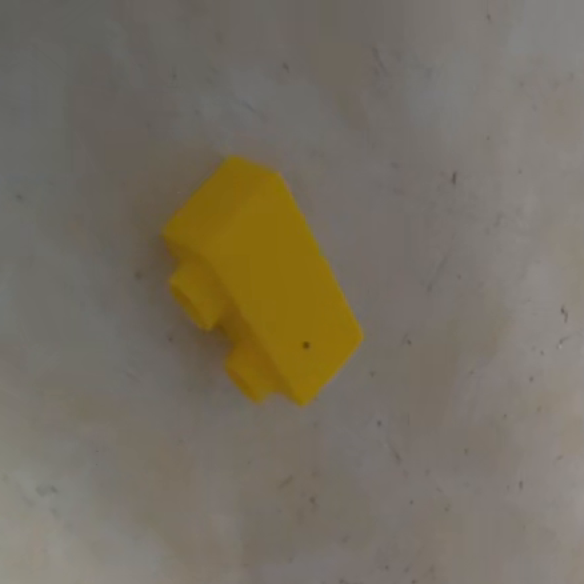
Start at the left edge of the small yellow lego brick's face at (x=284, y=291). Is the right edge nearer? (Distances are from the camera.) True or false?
False.
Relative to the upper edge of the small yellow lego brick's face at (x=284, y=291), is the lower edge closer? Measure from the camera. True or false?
False.
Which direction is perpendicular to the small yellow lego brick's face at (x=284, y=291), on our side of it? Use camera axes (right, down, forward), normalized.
(0.52, 0.16, -0.84)
